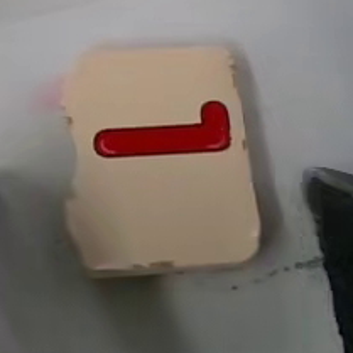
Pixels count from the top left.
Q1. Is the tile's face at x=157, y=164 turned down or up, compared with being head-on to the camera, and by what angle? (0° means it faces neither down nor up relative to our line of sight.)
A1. up by 18°

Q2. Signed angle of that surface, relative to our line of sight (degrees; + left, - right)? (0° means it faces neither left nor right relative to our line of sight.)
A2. -4

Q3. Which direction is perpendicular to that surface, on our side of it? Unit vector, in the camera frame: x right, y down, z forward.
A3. (0.09, -0.29, -0.95)

